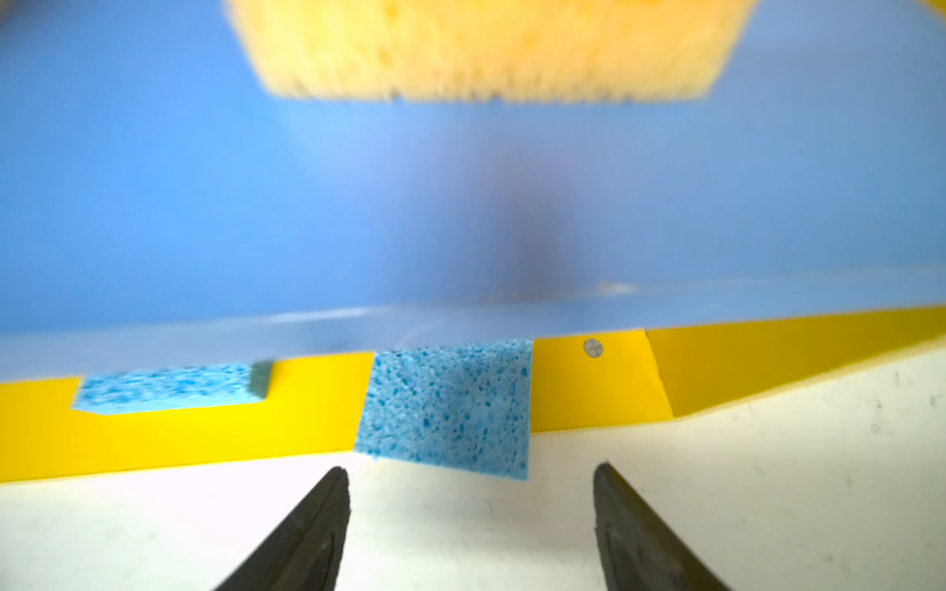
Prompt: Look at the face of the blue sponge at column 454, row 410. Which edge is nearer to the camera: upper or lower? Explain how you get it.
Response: Normal (right, down, forward): (0.01, -0.47, -0.88)
Result: the lower edge

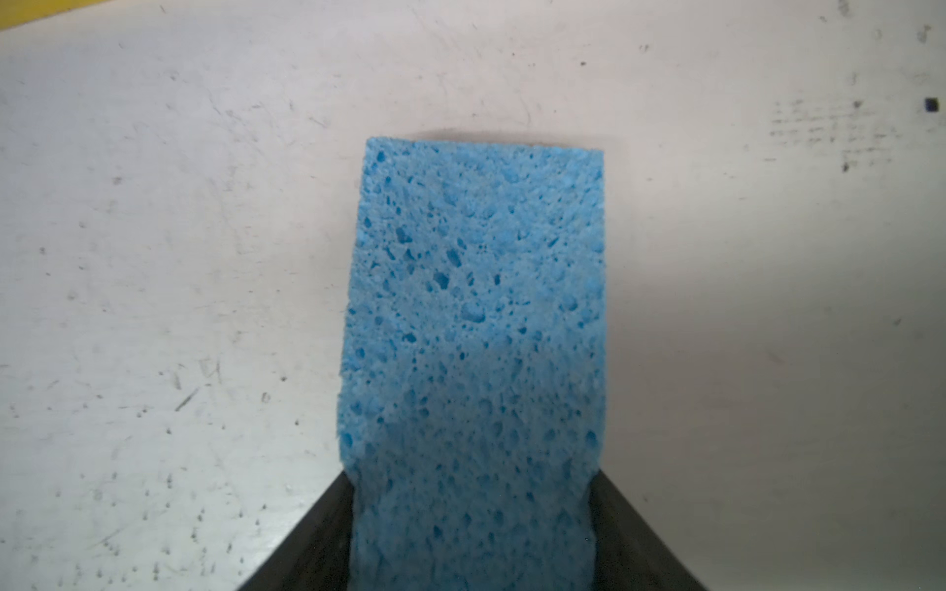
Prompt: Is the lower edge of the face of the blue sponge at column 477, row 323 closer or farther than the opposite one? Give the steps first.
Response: Normal (right, down, forward): (0.00, -0.22, -0.98)
Result: closer

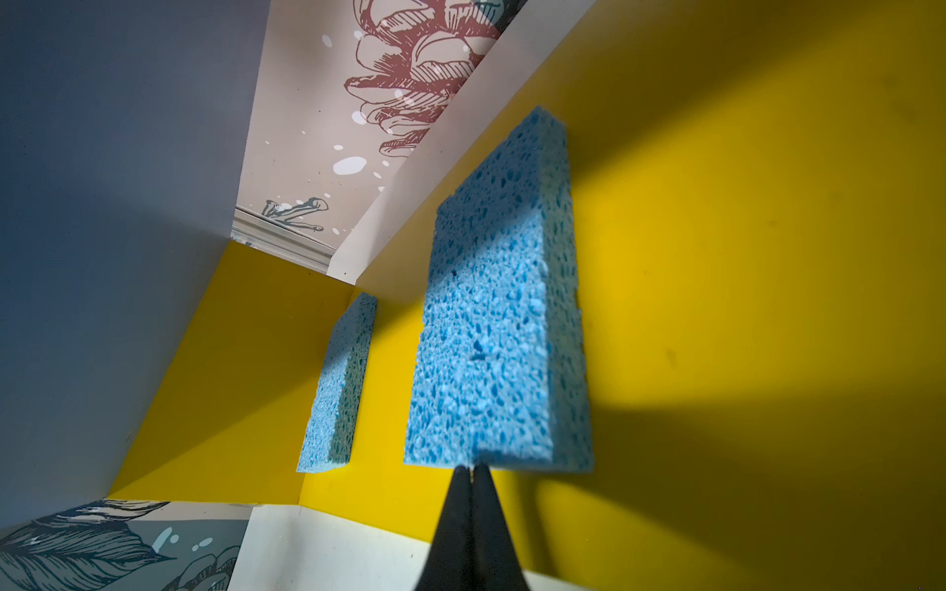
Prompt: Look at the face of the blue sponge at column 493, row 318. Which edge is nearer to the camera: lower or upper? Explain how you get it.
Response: Normal (right, down, forward): (-0.79, -0.33, -0.52)
Result: the lower edge

